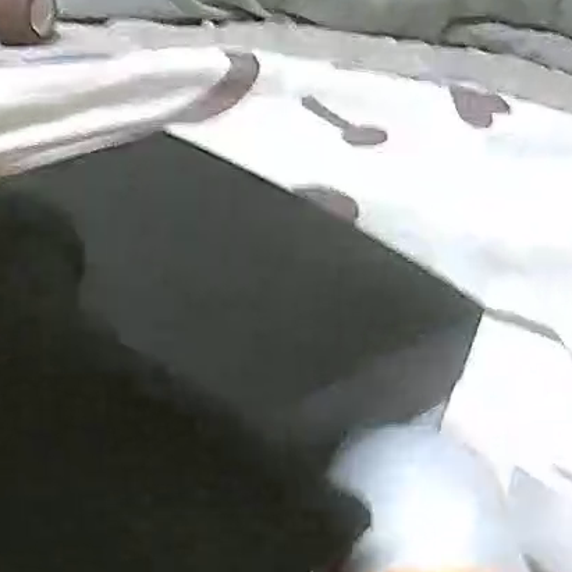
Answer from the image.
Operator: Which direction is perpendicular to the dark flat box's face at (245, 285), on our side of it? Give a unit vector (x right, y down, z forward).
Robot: (0.19, -0.83, -0.53)
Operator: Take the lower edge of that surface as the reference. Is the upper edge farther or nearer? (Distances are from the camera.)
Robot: Farther
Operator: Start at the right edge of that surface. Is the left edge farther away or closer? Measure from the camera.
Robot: Closer
